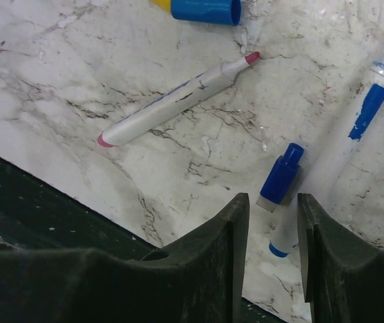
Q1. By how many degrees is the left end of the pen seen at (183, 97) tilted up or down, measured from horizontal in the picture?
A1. 30° down

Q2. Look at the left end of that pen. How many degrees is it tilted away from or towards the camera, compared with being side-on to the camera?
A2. 30° away from the camera

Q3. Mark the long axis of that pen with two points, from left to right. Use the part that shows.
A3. (100, 145) and (259, 53)

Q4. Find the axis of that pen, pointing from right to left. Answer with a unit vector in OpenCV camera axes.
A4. (-0.75, 0.39, 0.53)

